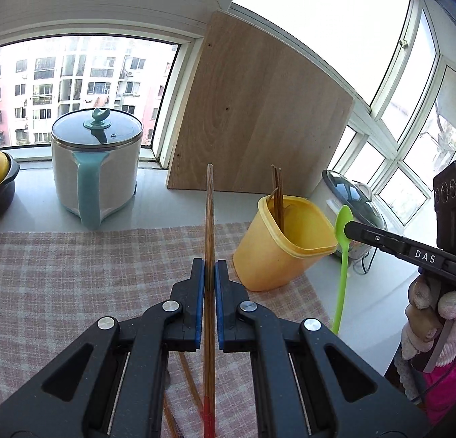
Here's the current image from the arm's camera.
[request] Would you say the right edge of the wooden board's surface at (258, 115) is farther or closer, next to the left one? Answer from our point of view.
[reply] farther
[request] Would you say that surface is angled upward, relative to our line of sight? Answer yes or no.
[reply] no
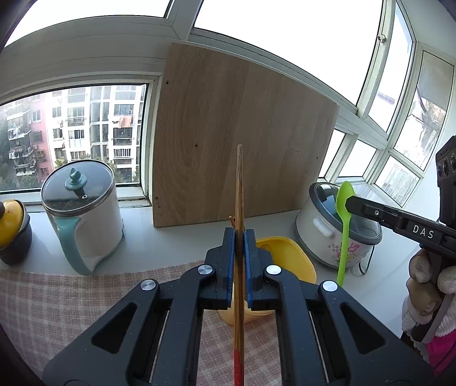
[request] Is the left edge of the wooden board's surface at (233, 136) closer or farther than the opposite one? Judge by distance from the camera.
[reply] closer
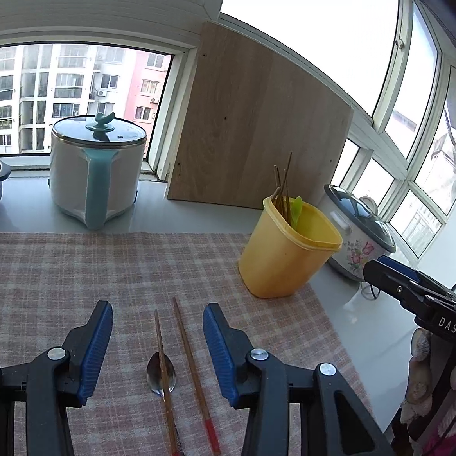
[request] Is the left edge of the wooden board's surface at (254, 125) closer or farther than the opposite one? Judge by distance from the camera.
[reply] closer
